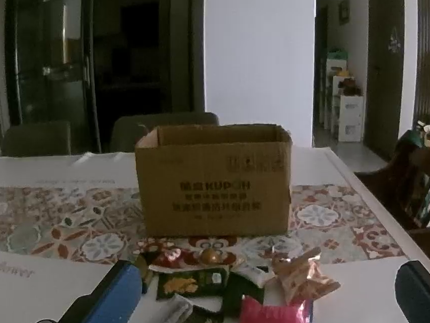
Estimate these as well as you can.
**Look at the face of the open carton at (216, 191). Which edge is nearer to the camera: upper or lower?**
the upper edge

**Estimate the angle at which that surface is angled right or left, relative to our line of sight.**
4 degrees left

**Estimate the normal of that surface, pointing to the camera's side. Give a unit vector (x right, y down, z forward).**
(-0.07, 0.32, -0.94)

